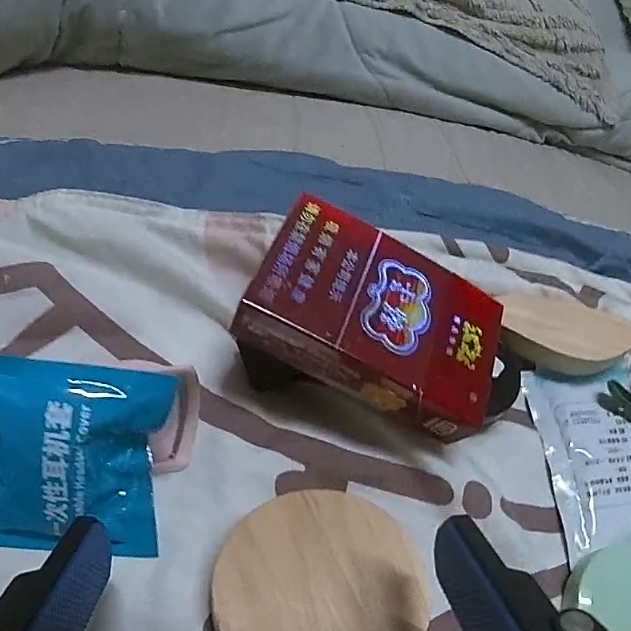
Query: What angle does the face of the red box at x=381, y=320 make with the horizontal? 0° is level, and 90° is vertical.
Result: 15°
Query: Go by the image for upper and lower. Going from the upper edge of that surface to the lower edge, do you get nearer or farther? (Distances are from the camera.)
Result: Nearer
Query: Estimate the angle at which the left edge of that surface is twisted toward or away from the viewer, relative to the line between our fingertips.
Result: Toward the viewer by 13°
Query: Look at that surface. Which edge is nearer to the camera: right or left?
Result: The left edge
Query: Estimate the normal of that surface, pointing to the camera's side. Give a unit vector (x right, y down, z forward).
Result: (0.32, -0.45, -0.83)
